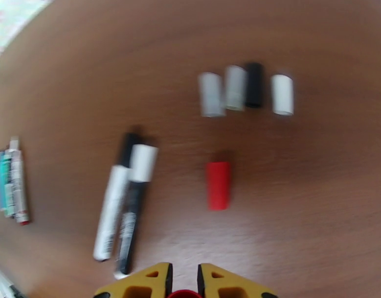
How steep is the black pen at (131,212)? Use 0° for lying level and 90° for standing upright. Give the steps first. Ends: upper (146,145); lower (121,279)
Axis, lower to upper (right, down, forward): x=0.25, y=-0.97, z=-0.02
Up: x=-0.25, y=-0.04, z=-0.97
Result: 1 degree.
